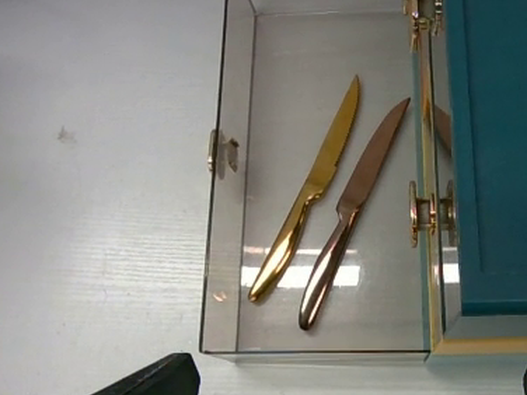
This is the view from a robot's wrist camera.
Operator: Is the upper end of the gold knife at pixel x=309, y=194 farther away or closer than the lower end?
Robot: Farther away.
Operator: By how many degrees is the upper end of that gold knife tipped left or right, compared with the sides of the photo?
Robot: Right by 26°.
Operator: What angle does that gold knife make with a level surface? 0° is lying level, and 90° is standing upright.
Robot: 0°.
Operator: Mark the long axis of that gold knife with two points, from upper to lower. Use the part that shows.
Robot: x=364, y=80 and x=257, y=303
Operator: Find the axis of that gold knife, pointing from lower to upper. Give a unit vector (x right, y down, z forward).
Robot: (0.43, -0.87, 0.24)
